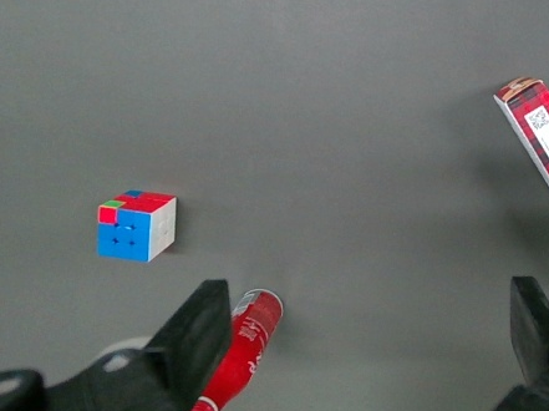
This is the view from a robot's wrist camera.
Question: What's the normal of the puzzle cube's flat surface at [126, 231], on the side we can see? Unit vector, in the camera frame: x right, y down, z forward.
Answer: [-0.26, 0.28, -0.92]

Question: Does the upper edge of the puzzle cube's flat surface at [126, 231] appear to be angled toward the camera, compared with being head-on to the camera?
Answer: Yes

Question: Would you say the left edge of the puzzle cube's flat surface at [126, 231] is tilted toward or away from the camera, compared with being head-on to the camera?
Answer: Away

